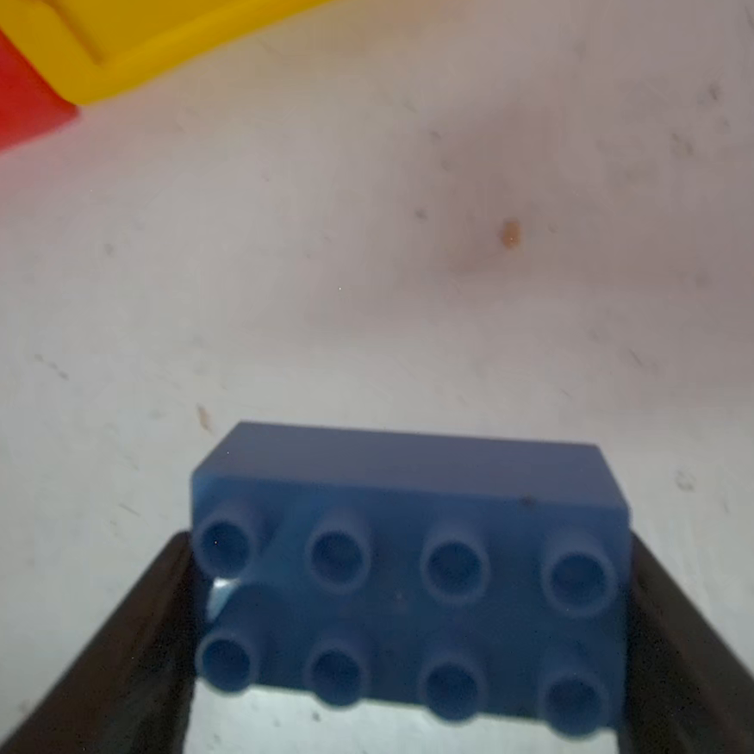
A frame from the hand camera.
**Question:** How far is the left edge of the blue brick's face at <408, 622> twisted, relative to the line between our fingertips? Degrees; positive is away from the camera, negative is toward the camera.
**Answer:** 5

